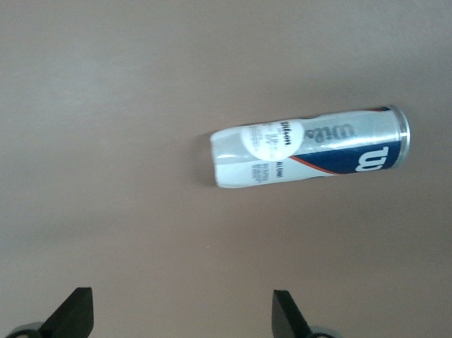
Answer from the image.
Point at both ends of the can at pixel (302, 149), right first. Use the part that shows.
(410, 133) and (213, 162)
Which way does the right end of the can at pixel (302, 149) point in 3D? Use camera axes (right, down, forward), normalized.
(0.99, -0.14, 0.02)
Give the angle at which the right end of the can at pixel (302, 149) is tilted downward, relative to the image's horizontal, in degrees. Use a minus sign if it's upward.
-8
